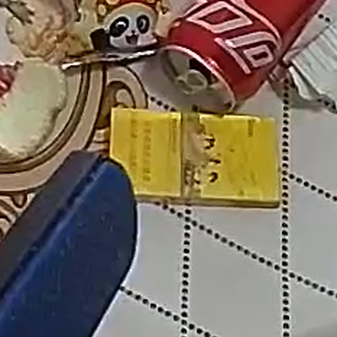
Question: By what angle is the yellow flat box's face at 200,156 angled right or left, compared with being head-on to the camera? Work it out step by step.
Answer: Normal (right, down, forward): [0.04, -0.35, -0.94]
Result: right by 5 deg

